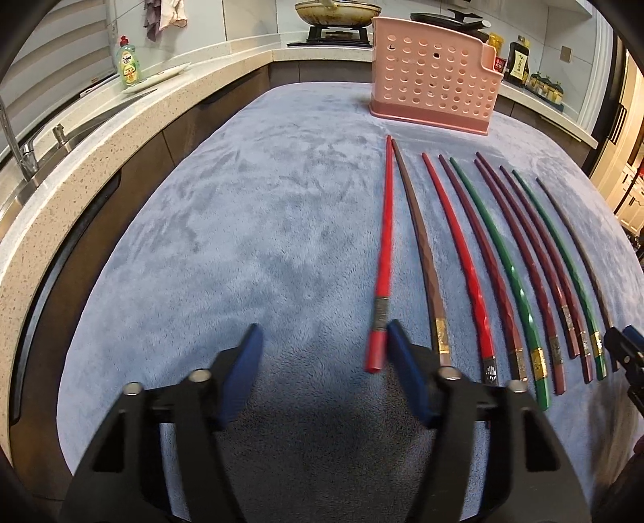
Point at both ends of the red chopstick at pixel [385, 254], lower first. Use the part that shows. [372, 373] and [388, 135]
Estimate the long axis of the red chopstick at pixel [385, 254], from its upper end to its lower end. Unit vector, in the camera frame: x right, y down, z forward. (-0.21, 0.80, -0.57)
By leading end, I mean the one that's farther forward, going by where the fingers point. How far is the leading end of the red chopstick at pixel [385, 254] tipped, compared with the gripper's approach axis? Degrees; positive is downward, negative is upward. -39
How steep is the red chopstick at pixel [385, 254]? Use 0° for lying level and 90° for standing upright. 0 degrees
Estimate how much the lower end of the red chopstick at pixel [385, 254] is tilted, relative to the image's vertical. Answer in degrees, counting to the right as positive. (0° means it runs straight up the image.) -4
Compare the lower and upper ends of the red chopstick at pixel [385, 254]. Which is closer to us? the lower end
